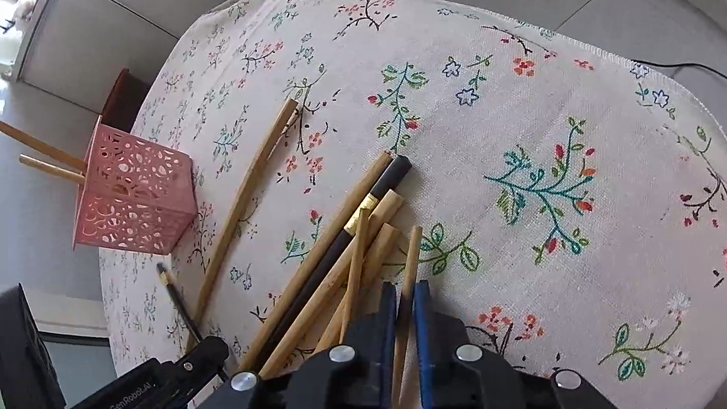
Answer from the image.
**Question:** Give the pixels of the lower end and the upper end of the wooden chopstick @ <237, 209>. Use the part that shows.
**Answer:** <196, 323> and <294, 100>

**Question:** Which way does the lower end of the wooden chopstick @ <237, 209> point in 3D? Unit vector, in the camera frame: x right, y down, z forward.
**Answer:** x=-0.49, y=0.86, z=0.10

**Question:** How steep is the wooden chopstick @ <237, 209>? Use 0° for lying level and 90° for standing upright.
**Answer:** 1°

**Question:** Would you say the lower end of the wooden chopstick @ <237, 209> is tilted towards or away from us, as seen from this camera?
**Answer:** away

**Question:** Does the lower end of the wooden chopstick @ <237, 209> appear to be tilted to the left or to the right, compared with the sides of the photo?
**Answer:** left

